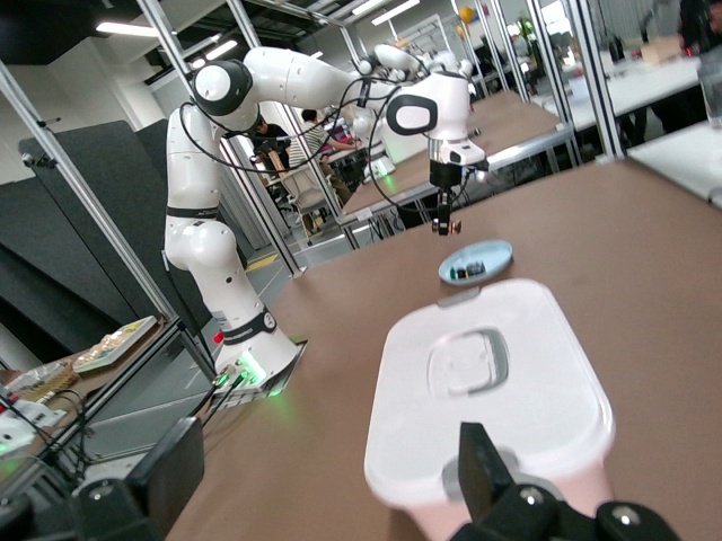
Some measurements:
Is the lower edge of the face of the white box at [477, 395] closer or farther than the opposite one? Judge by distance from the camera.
Closer.

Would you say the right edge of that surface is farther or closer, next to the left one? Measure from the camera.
Closer.

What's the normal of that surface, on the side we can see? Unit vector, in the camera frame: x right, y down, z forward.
[-0.41, -0.85, -0.33]

